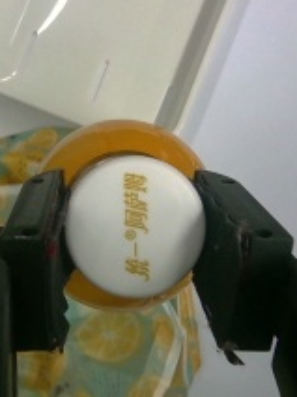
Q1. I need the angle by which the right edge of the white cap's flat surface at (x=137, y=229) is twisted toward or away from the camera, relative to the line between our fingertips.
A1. 3 degrees toward

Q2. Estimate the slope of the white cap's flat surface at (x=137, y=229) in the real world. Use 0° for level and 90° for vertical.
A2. 2 degrees

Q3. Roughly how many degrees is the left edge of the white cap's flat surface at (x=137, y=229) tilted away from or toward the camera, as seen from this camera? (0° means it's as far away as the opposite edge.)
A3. 4 degrees toward

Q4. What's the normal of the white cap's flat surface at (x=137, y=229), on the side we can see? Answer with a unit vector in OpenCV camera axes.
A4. (0.09, 0.00, -1.00)

